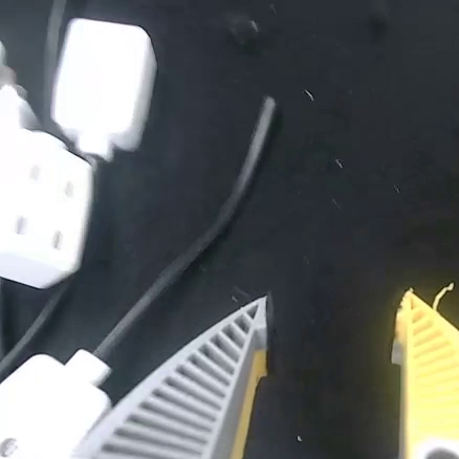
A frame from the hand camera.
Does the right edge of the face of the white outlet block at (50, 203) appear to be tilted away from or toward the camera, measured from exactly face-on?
Away
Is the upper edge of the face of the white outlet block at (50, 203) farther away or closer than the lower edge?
Farther away
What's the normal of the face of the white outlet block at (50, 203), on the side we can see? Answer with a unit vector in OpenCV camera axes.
(0.66, -0.39, -0.65)
